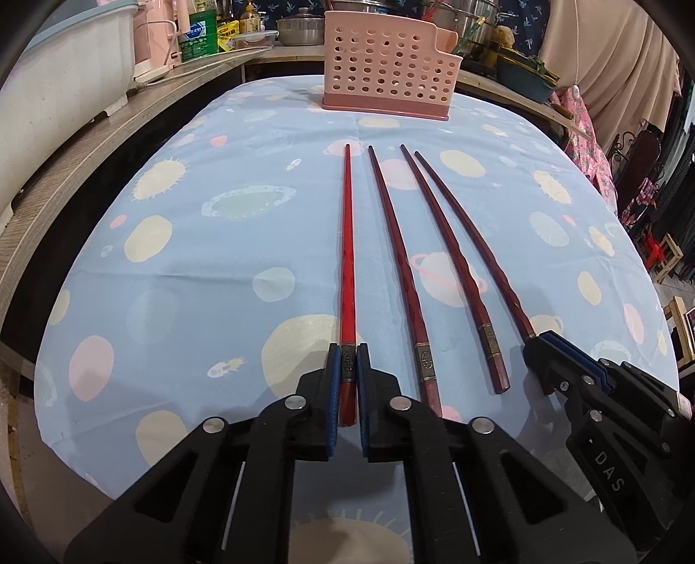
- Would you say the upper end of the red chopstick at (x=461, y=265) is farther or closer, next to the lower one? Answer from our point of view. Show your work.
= Ends: upper (x=401, y=144); lower (x=502, y=392)
Axis, lower to upper (right, down, forward): [-0.11, -0.83, 0.54]
Result: Farther.
